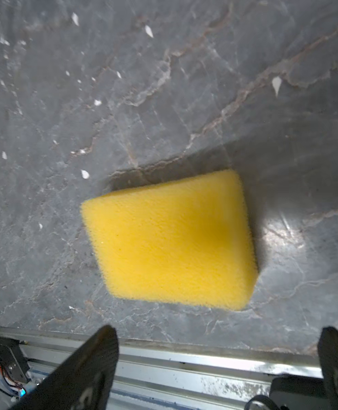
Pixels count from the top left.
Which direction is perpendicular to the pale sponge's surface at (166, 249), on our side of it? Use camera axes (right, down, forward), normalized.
[-0.56, 0.29, -0.77]
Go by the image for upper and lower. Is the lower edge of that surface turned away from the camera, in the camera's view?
Yes.
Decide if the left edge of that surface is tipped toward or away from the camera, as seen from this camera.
Away.
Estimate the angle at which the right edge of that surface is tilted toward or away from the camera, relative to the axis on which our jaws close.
Toward by 23 deg.
